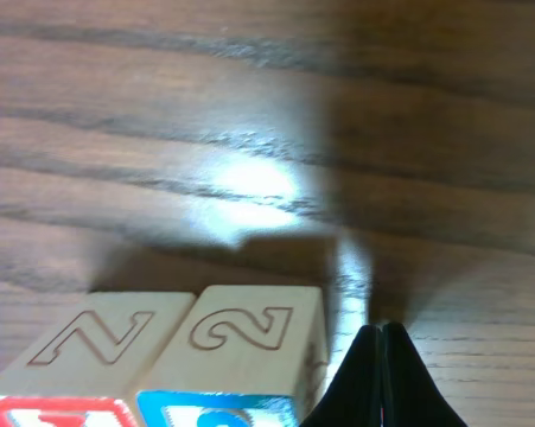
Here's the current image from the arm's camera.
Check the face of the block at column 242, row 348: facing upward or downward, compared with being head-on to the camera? upward
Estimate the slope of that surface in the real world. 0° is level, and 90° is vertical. 84°
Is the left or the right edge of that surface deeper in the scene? the left edge
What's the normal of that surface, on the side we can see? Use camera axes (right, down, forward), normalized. x=-0.16, y=-0.83, z=-0.54
